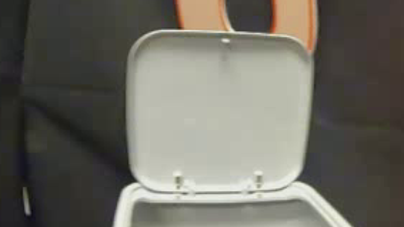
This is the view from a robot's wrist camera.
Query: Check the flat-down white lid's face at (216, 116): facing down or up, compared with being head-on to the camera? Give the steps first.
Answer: Normal (right, down, forward): x=0.13, y=0.32, z=-0.94
Result: Down.
